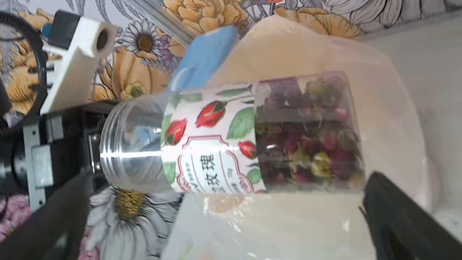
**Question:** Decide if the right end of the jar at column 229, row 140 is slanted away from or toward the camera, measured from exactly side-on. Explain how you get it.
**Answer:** Ends: right column 357, row 129; left column 99, row 151
Axis, left to right (right, down, forward): [0.93, -0.08, -0.35]
Result: toward

